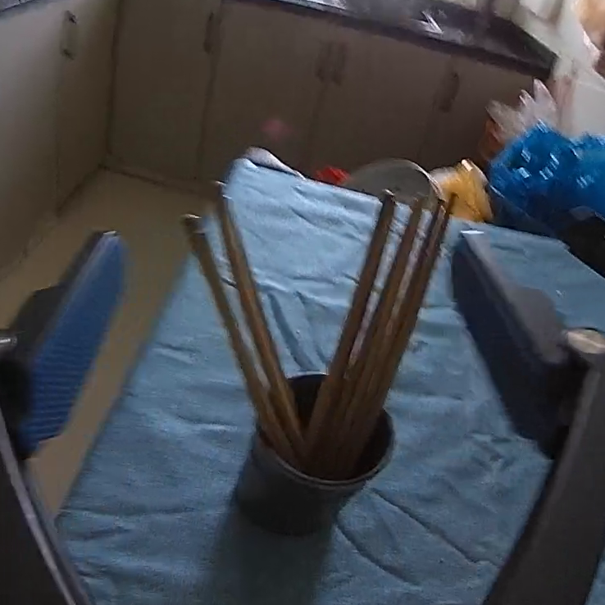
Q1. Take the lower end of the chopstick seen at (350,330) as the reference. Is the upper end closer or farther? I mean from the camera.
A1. closer

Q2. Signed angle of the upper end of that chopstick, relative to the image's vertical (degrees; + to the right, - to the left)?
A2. 18

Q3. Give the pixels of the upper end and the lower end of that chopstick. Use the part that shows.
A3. (392,193) and (303,463)

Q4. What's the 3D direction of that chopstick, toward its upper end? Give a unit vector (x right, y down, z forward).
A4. (0.29, -0.95, -0.12)

